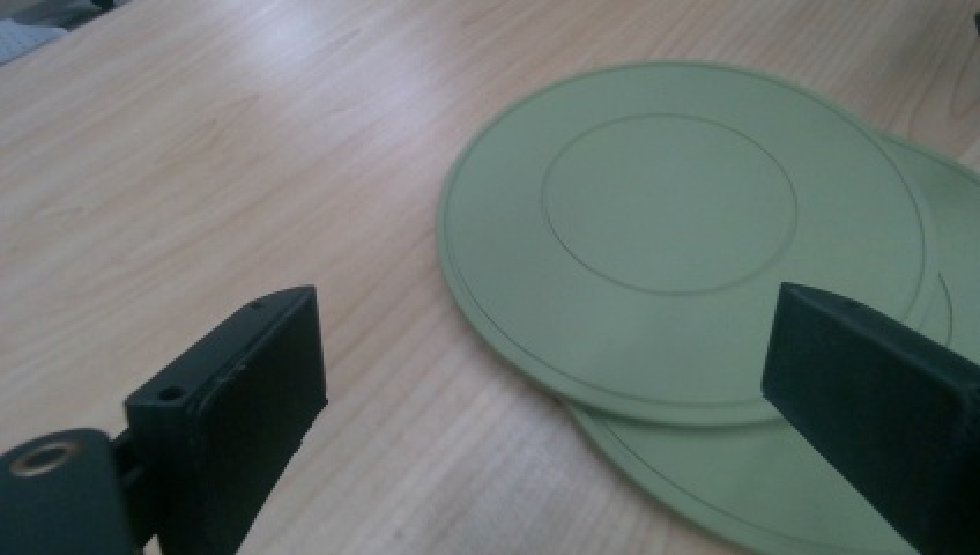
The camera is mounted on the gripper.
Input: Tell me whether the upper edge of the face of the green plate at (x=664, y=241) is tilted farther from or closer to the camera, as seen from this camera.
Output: farther from the camera
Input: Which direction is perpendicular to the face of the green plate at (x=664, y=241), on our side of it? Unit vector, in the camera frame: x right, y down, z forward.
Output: (-0.14, -0.56, -0.82)
